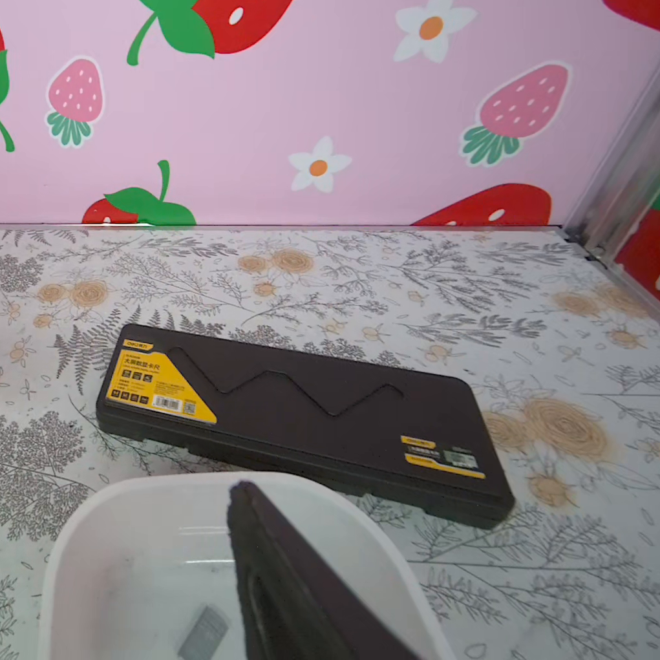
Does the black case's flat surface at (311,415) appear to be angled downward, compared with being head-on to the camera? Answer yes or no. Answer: no
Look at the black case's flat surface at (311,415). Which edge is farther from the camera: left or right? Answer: the right edge
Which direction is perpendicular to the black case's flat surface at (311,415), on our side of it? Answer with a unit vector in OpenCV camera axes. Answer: [0.21, -0.71, -0.67]
